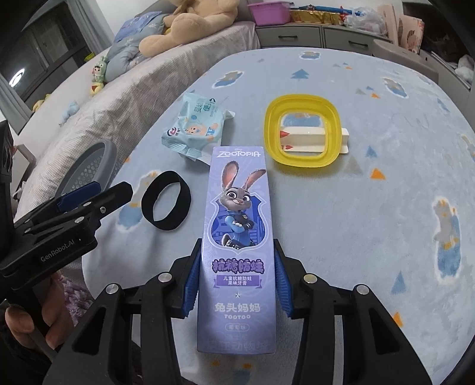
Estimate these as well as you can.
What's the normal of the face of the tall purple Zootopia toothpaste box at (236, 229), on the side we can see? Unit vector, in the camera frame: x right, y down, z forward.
x=-0.03, y=-0.55, z=-0.84

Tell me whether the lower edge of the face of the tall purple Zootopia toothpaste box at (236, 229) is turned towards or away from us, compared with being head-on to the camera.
towards us

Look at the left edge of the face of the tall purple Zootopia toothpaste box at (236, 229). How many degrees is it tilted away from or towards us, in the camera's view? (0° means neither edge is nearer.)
2° away from us

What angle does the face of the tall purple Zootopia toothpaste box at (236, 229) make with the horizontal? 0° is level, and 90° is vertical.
13°

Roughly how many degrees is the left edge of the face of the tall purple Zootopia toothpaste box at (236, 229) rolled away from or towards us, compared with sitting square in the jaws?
2° away from us

